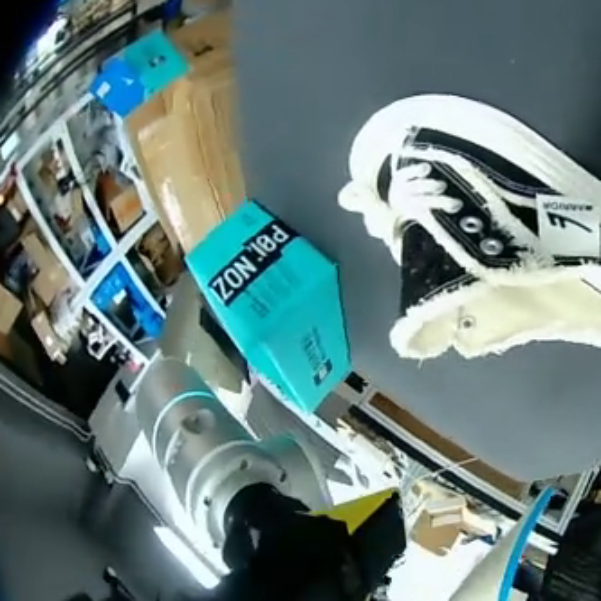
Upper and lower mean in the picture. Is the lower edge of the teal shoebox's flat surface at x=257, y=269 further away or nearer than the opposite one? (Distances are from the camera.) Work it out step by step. Normal (right, down, forward): (-0.15, -0.53, -0.83)
Result: nearer
